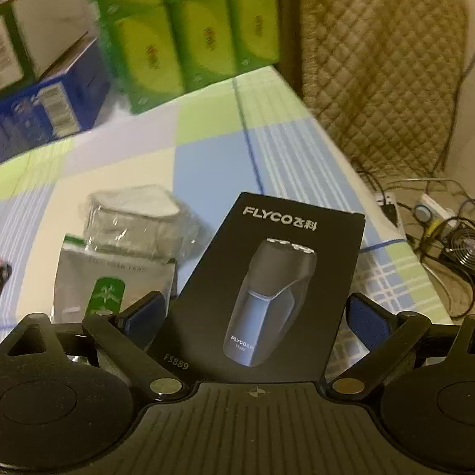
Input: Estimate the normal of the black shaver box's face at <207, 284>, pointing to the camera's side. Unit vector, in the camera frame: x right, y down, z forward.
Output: (-0.12, -0.58, -0.81)
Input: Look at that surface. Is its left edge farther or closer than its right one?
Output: Farther.
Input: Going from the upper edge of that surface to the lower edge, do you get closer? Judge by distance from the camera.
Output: Yes.
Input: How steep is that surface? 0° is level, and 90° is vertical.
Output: 1°.
